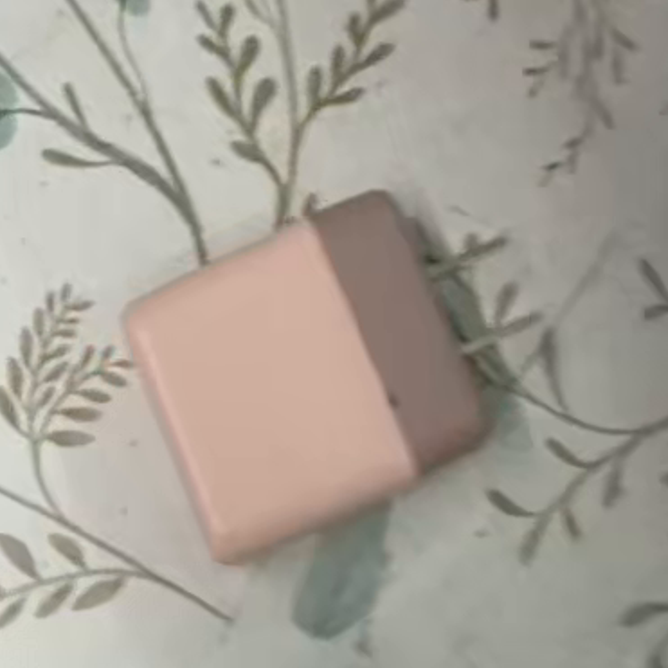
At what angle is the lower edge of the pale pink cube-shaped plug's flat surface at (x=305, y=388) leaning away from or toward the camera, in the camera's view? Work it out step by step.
Normal (right, down, forward): [-0.01, -0.18, -0.98]
Result: toward by 8°

